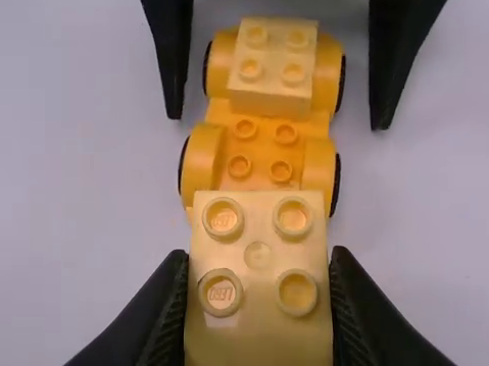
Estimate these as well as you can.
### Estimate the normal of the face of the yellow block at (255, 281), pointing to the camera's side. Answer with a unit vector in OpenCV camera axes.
(-0.04, -0.31, -0.95)

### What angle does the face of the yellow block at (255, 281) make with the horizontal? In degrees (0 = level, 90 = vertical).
1°

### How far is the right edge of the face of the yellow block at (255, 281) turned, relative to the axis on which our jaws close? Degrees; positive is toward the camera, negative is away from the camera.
-1

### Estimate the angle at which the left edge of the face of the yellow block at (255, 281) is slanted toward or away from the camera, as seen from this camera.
1° away

